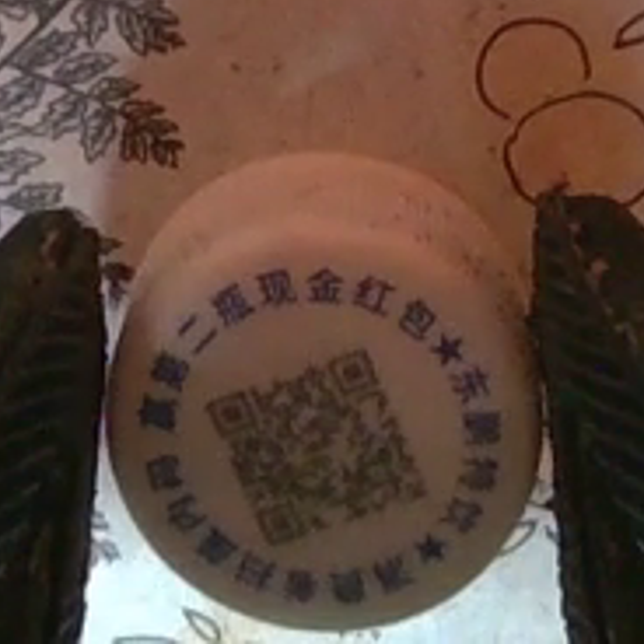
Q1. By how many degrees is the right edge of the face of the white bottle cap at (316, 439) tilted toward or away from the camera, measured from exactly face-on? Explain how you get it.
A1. Normal (right, down, forward): (0.00, 0.45, -0.89)
Result: 0°

